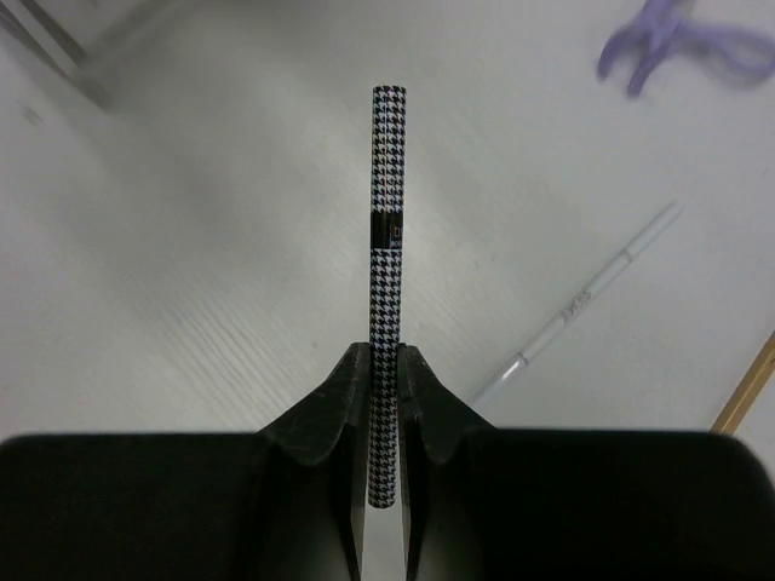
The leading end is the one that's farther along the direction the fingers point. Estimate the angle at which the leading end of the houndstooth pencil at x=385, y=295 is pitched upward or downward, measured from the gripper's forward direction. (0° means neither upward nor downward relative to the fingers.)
47 degrees up

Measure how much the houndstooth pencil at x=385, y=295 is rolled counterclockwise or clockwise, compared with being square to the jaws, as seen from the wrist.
2 degrees CW

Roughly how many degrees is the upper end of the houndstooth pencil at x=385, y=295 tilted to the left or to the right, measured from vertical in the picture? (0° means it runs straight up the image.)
1 degree right

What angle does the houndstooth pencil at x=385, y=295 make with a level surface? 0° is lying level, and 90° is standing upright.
15 degrees

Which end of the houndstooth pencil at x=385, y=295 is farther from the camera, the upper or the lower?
lower

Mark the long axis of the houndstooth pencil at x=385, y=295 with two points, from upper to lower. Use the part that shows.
x=389, y=86 and x=382, y=507

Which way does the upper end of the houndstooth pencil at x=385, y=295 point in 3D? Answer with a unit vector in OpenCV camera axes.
x=0.02, y=-0.99, z=-0.11

